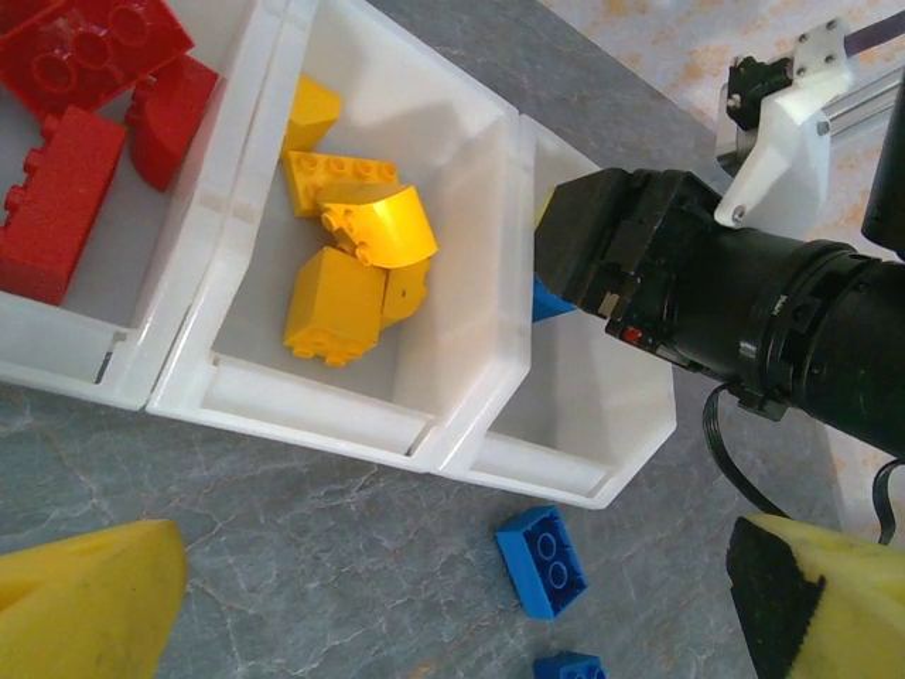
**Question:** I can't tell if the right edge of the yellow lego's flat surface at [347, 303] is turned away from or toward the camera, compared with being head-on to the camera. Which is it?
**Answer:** away

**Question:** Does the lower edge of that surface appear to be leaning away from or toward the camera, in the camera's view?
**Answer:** toward

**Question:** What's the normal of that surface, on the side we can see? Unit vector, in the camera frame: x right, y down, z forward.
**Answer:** x=0.60, y=-0.25, z=-0.76

